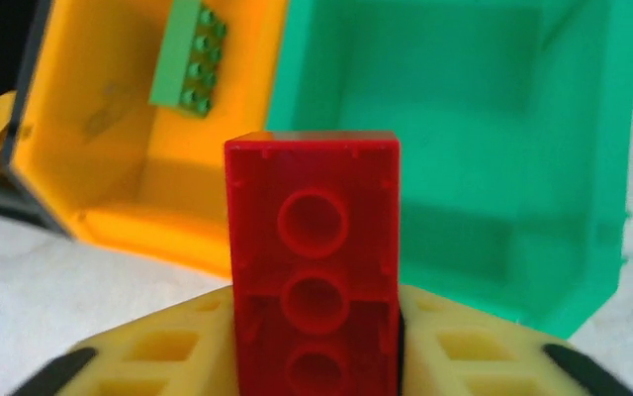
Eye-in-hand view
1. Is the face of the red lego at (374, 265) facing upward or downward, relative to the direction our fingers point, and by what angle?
18 degrees up
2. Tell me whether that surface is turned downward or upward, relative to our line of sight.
down
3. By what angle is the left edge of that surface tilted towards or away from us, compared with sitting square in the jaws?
5 degrees away
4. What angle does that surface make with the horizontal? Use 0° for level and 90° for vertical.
16 degrees
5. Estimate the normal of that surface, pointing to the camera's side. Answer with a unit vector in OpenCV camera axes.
(-0.08, 0.23, -0.97)
